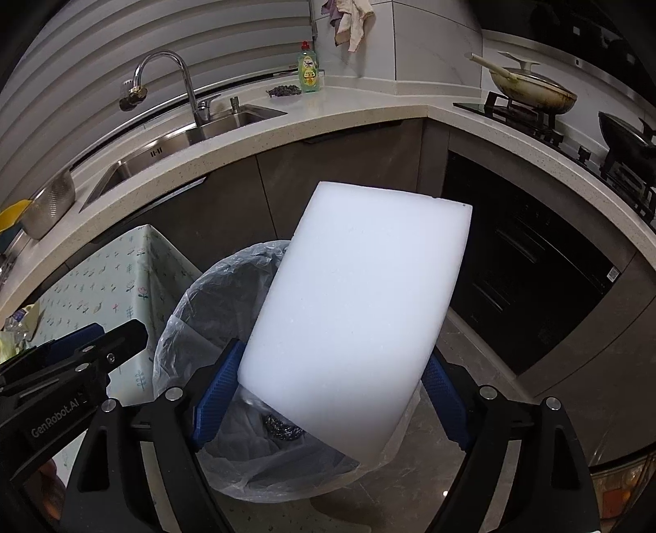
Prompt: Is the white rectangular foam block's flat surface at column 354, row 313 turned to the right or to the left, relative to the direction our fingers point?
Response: Left

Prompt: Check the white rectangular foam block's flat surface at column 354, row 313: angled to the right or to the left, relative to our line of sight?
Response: Left

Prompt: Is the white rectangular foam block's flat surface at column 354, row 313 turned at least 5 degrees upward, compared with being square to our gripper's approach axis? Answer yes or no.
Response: Yes

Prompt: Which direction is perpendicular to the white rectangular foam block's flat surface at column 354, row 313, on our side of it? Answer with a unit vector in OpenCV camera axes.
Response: (-0.29, -0.27, -0.92)

